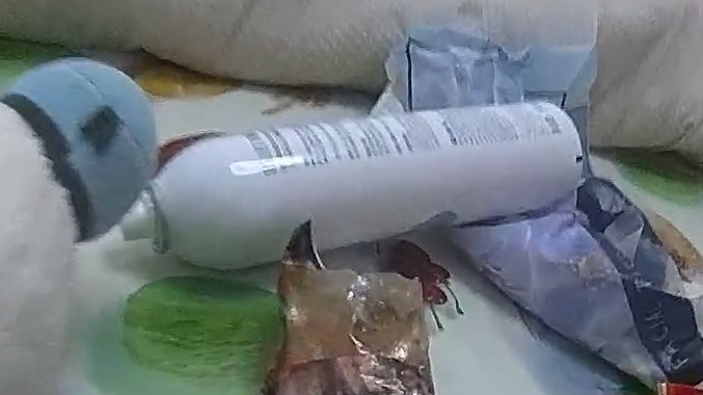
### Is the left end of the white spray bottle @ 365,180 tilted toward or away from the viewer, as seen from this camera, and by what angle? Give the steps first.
Ends: left 147,220; right 585,150
Axis, right to left (right, down, forward): x=-0.88, y=0.15, z=-0.45
Result: 30 degrees toward

